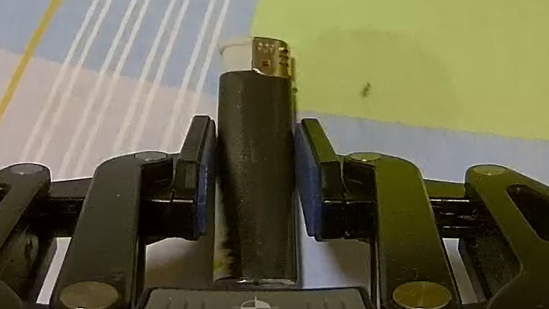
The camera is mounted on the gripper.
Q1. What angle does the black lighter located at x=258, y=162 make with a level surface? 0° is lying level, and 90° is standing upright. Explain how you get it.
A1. Ends: lower x=264, y=286; upper x=252, y=38
Axis, upper to lower (right, down, forward): [0.06, 0.80, -0.60]
Up: [0.01, -0.37, -0.93]
Result: 15 degrees

